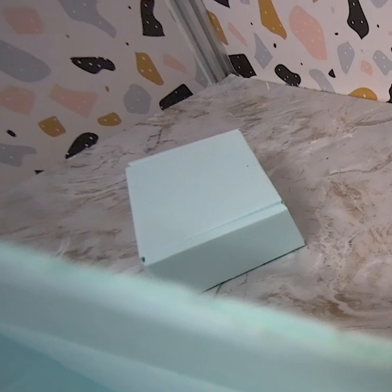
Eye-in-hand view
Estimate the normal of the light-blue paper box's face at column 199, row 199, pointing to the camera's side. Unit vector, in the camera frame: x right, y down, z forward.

[-0.46, -0.77, -0.44]

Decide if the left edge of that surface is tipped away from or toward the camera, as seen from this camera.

Away

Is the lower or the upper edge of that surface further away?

Upper

